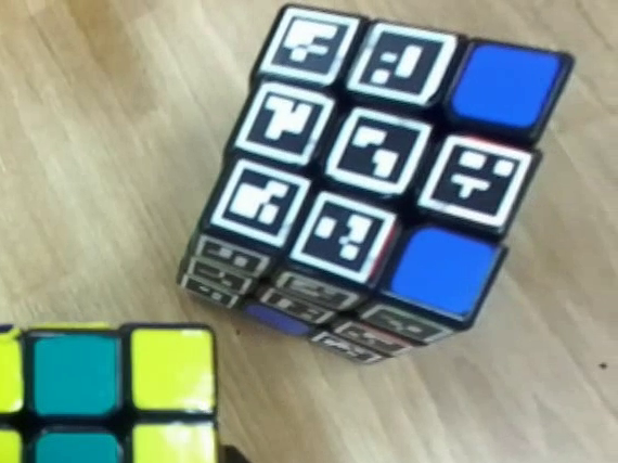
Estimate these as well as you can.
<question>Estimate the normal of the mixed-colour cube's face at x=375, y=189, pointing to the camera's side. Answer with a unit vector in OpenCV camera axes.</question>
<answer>[0.13, -0.26, -0.96]</answer>
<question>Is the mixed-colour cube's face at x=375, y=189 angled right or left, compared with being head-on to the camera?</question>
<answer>Right</answer>
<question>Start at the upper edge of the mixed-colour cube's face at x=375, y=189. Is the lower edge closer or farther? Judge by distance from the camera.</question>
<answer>Closer</answer>
